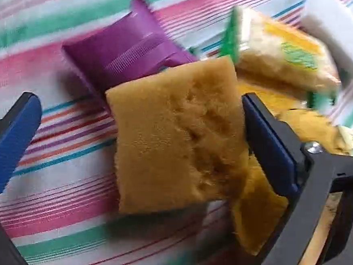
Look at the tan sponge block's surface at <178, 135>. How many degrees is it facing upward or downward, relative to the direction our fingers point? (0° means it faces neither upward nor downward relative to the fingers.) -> 31 deg upward
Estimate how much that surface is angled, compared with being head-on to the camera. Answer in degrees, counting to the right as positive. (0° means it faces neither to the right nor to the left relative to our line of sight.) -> 6
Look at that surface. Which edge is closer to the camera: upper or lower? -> the upper edge
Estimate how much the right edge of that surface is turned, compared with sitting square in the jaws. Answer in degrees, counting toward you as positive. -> 4
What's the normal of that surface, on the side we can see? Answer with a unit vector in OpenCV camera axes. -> (0.10, 0.18, -0.98)
